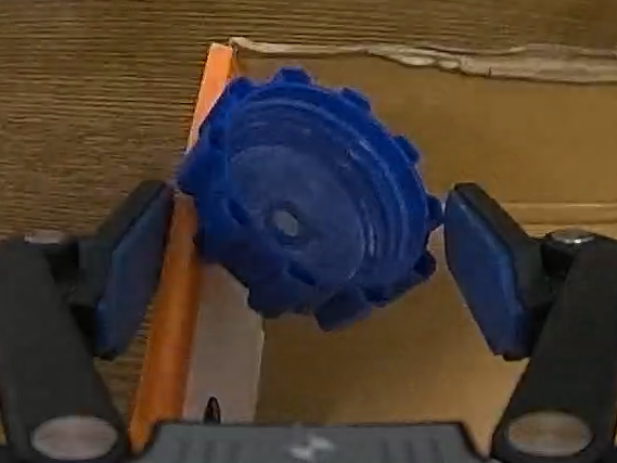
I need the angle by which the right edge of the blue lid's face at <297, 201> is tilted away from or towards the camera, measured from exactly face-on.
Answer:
Towards by 15°
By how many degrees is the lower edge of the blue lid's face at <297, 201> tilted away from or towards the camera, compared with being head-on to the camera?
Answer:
Away by 7°
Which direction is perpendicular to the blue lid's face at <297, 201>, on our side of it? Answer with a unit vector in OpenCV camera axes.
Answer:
[-0.25, 0.15, -0.96]
